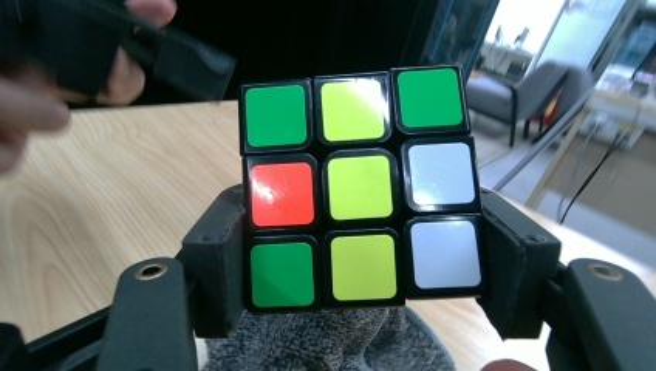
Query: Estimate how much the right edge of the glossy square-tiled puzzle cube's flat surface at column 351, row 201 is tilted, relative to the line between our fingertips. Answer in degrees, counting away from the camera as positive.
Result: -3
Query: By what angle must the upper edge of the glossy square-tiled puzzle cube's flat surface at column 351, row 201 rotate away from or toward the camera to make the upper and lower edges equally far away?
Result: turn it 4 degrees toward the camera
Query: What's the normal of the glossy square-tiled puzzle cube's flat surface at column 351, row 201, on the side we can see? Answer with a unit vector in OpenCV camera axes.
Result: x=-0.04, y=-0.12, z=-0.99
